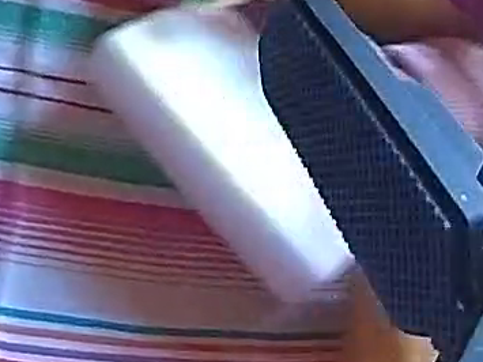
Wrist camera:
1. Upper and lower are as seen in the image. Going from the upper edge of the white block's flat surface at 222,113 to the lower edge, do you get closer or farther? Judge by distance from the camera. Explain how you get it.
Normal (right, down, forward): [0.43, -0.38, -0.82]
Result: Closer
